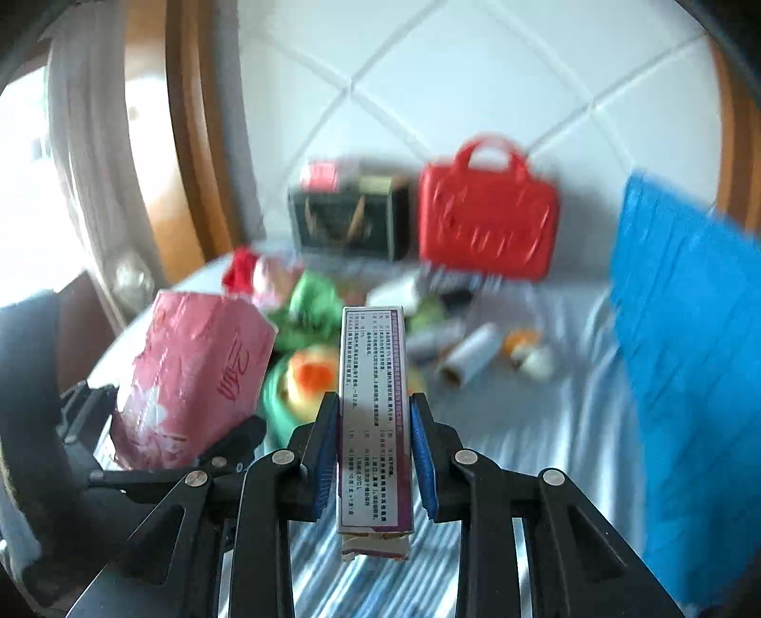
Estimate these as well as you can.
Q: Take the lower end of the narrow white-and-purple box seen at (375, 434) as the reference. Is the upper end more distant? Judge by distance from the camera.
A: Yes.
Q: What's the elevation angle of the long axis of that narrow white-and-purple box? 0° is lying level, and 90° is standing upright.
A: 21°.
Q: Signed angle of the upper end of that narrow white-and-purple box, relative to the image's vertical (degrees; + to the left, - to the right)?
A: -1
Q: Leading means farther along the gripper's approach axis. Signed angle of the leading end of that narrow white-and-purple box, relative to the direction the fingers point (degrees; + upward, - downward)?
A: 45
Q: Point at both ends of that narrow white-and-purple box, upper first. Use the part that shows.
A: (376, 305) and (374, 561)
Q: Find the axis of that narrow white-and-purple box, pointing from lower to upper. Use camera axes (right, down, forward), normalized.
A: [0.00, -0.84, 0.55]
